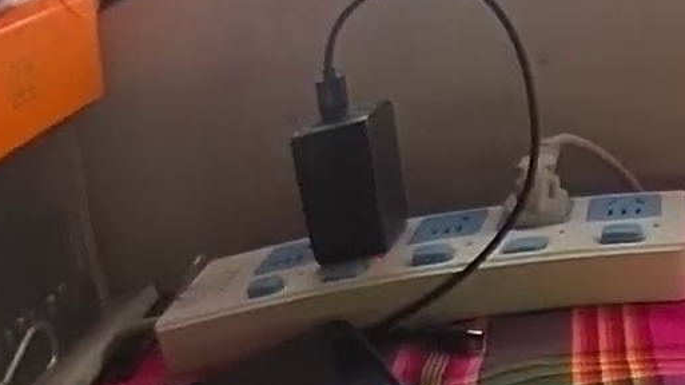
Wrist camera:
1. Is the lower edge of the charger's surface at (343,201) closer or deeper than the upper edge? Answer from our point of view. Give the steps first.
Normal (right, down, forward): [-0.25, 0.34, -0.91]
Result: deeper
